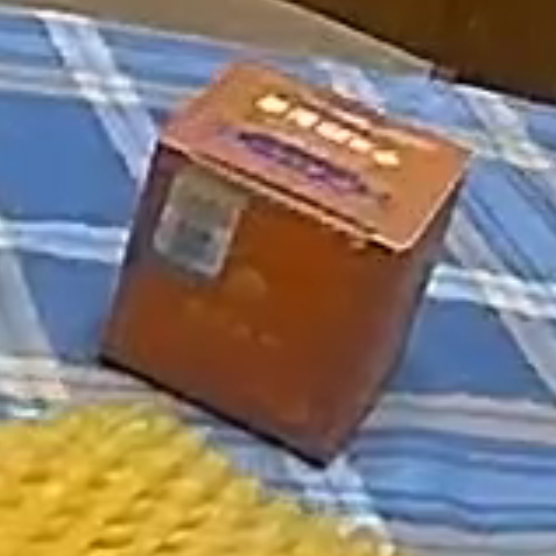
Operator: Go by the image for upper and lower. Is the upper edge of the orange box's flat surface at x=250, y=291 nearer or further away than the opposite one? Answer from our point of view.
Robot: nearer
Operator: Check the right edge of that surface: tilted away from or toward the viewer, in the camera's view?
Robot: toward the viewer
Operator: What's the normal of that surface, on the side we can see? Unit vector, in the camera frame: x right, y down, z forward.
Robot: (-0.31, 0.35, -0.89)
